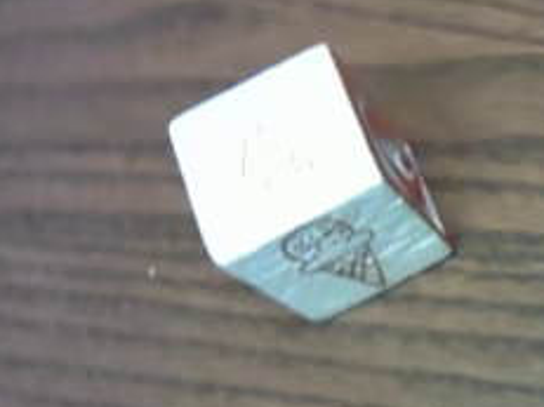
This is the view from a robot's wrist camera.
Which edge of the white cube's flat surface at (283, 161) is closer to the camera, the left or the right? right
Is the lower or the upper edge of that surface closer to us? lower
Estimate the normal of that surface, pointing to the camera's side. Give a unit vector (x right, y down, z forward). x=-0.53, y=-0.42, z=-0.74
